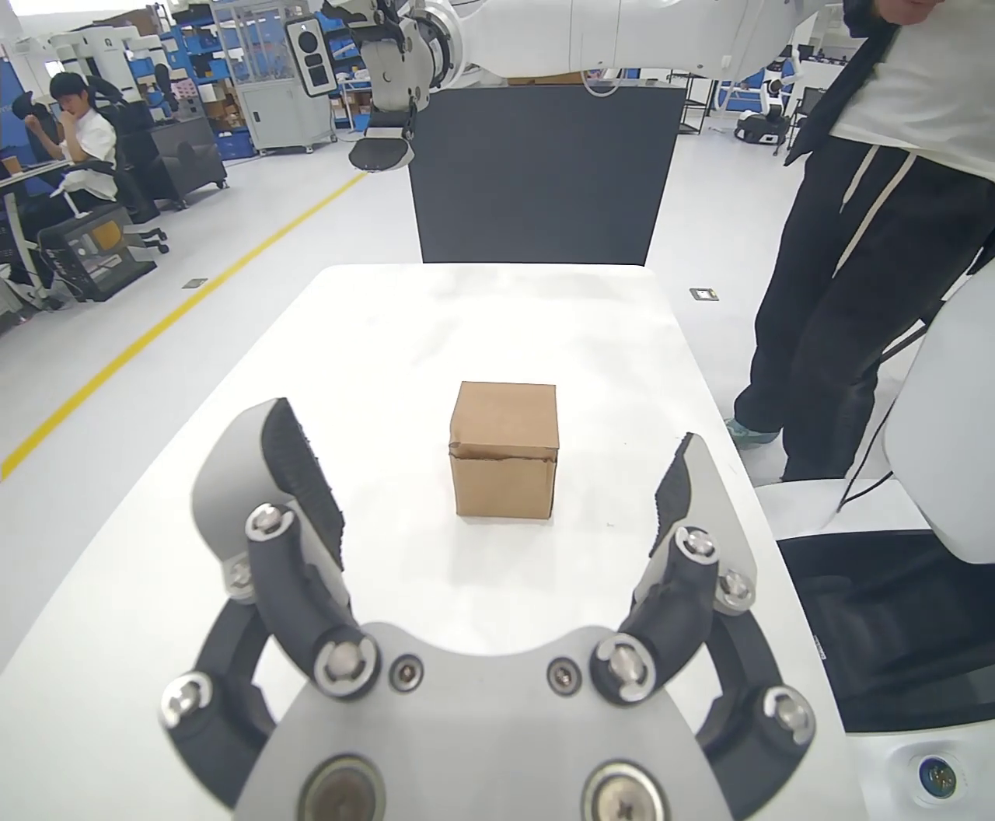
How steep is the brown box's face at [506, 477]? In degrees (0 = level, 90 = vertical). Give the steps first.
Normal (right, down, forward): x=-0.06, y=0.66, z=-0.75
Up: x=-0.04, y=-0.72, z=-0.69
Result: 87°.

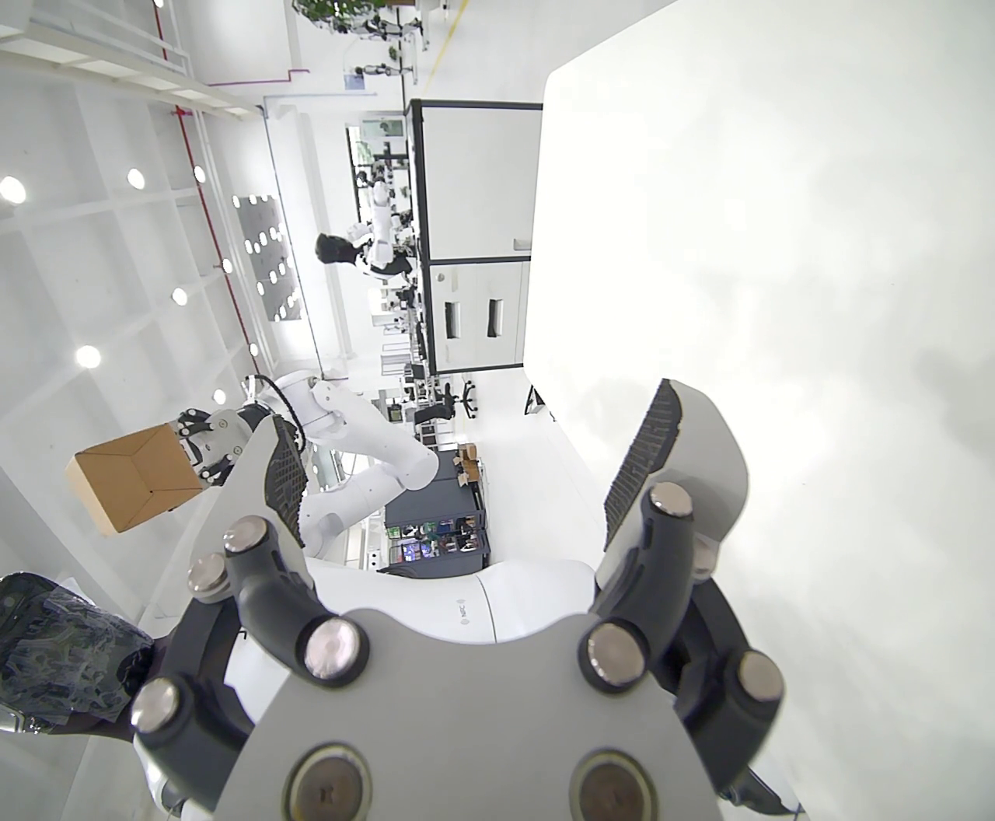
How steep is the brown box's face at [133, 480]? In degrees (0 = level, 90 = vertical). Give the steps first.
Normal (right, down, forward): x=0.81, y=-0.26, z=-0.53
Up: x=-0.97, y=0.11, z=-0.21
Result: 45°.

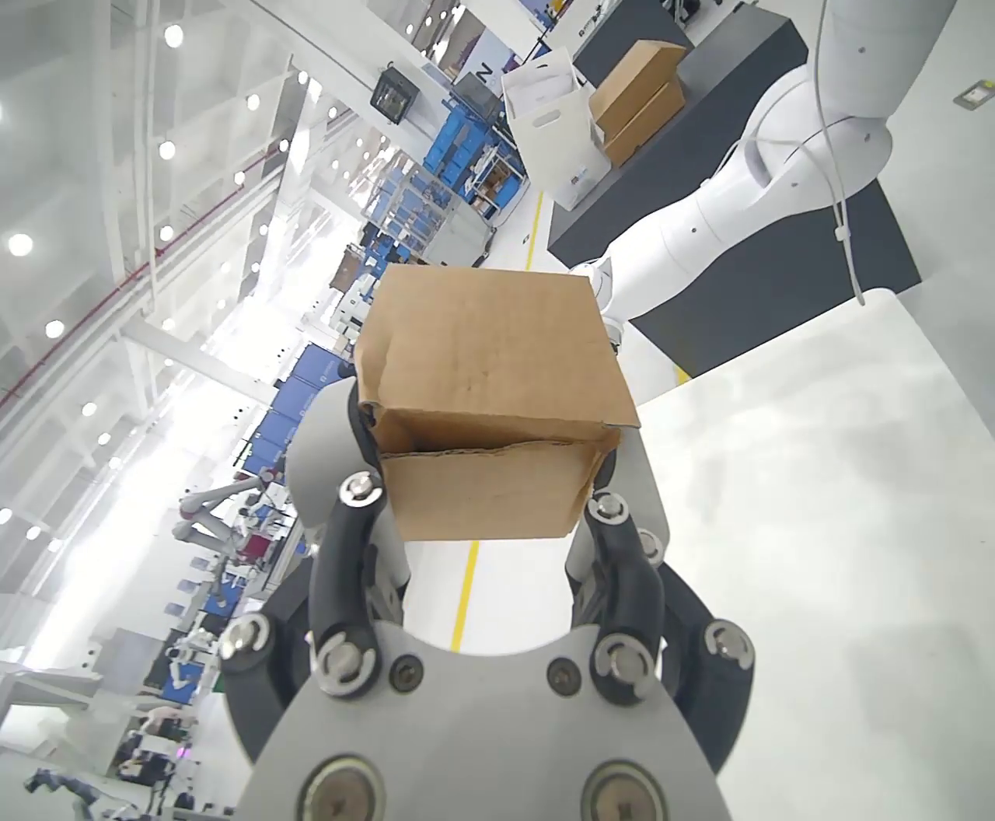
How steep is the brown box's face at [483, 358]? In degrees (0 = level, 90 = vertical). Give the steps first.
Normal (right, down, forward): x=0.10, y=-0.63, z=-0.77
Up: x=-0.79, y=-0.47, z=-0.40
Result: 58°.

